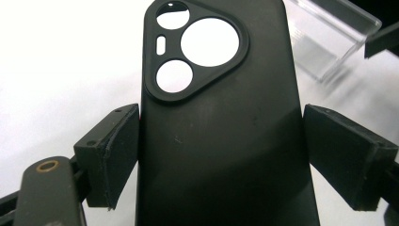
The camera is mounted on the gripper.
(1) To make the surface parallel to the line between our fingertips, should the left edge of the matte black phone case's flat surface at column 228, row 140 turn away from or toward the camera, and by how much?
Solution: turn it 2 degrees toward the camera
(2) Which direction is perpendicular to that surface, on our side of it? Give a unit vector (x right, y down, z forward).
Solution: x=-0.04, y=-0.25, z=-0.97
